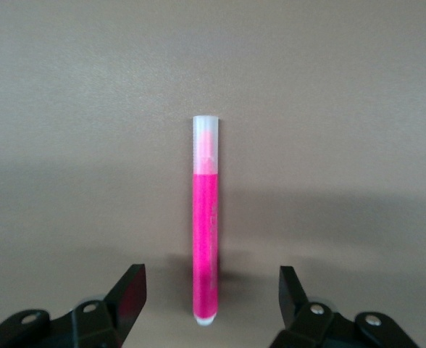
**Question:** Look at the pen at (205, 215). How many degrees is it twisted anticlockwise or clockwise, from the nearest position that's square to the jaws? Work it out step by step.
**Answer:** Ends: upper (205, 115); lower (205, 324)
Axis, lower to upper (right, down, forward): x=0.00, y=-1.00, z=-0.06
Fingers: x=0.06, y=-0.11, z=0.99
Result: 1 degree clockwise

